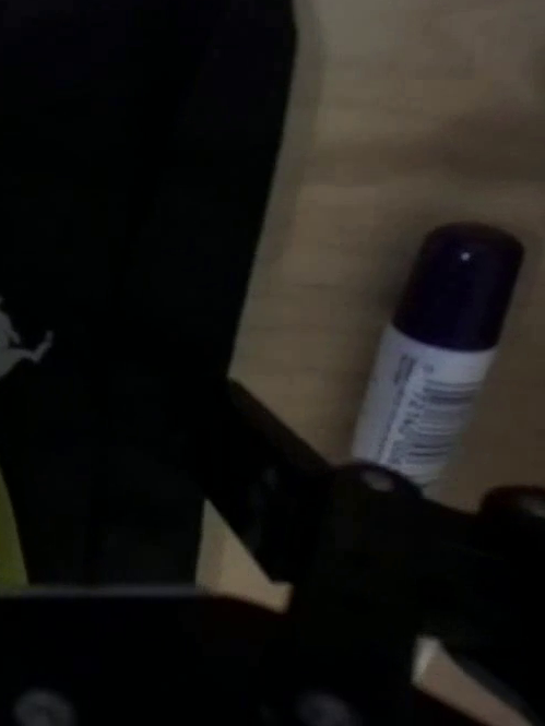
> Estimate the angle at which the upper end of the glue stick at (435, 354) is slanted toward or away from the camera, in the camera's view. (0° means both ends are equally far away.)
17° toward the camera
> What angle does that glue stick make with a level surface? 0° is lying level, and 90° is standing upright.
2°
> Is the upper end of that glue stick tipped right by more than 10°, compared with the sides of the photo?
yes
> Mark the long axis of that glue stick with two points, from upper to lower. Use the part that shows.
(484, 225) and (389, 477)
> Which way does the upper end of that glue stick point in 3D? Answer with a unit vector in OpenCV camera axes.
x=0.24, y=-0.91, z=-0.33
